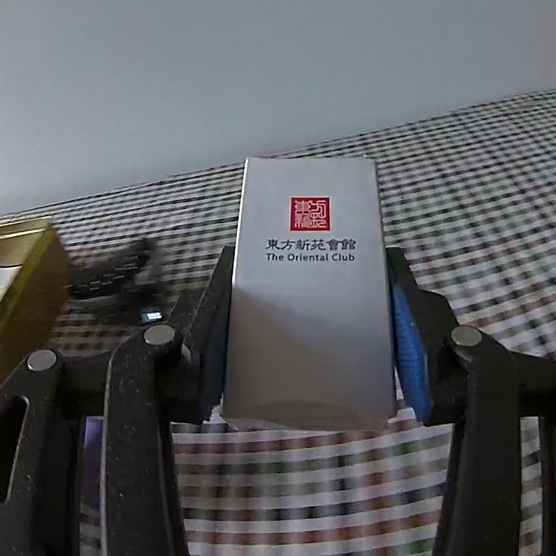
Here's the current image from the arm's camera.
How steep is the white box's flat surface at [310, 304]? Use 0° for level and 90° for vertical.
28 degrees.
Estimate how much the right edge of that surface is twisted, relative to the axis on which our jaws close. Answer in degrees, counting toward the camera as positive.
0
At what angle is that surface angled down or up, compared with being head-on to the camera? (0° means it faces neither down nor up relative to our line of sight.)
17 degrees up.
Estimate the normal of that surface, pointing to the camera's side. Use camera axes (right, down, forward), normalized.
(-0.06, -0.35, -0.93)
